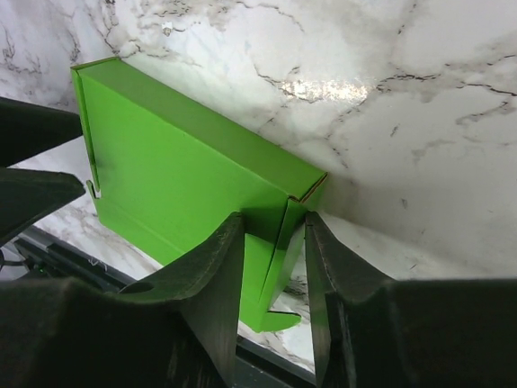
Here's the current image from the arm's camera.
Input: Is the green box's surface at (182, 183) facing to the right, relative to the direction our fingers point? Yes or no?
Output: No.
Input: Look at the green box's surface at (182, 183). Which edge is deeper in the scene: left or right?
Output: Left.
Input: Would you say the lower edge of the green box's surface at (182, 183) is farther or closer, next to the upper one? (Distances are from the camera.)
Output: Farther.
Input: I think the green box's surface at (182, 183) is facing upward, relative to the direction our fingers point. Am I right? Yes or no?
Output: Yes.
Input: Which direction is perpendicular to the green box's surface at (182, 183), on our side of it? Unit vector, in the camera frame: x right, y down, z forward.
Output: [-0.56, 0.50, -0.66]
